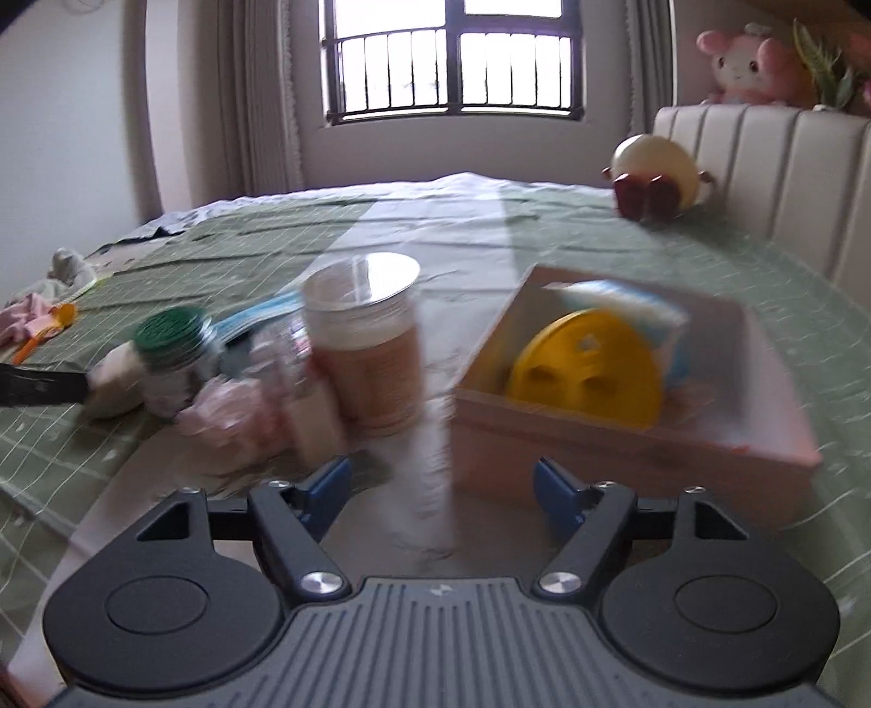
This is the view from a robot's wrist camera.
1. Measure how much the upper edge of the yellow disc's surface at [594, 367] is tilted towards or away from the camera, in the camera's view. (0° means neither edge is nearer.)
Towards the camera by 7 degrees.
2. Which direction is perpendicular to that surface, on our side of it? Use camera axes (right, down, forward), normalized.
(-0.19, 0.09, -0.98)
